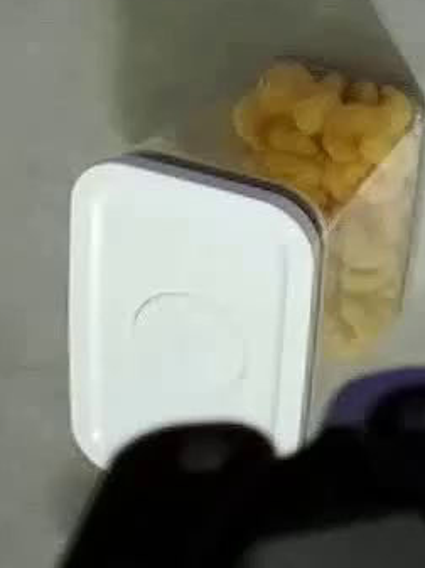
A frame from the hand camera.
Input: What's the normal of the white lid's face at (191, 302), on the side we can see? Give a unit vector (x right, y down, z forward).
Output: (-0.45, 0.49, -0.75)
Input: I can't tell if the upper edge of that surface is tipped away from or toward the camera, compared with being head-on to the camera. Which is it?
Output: toward
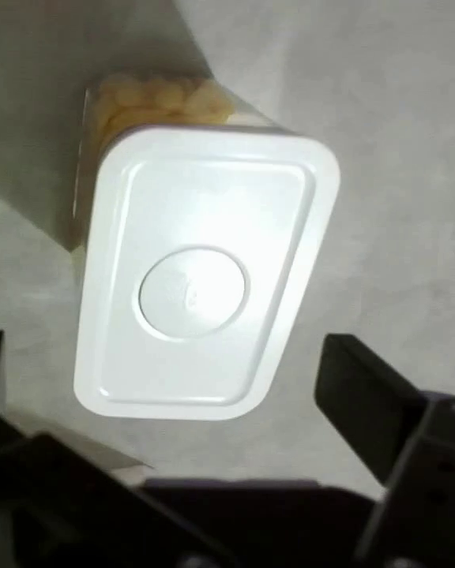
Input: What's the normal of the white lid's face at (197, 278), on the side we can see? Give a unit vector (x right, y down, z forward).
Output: (0.26, 0.52, -0.81)
